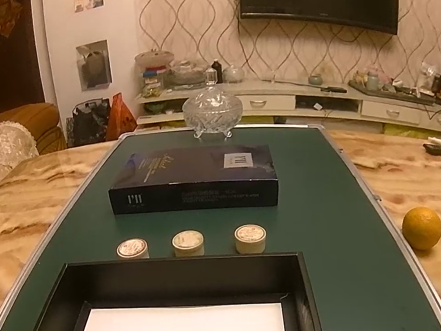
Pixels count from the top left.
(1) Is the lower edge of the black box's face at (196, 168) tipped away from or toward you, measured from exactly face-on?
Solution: Toward.
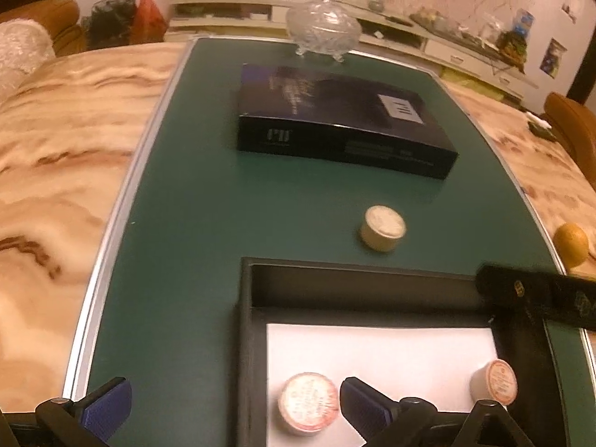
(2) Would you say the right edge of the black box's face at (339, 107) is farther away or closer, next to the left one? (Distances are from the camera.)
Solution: Farther away.
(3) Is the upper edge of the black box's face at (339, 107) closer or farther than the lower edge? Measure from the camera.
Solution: Farther.
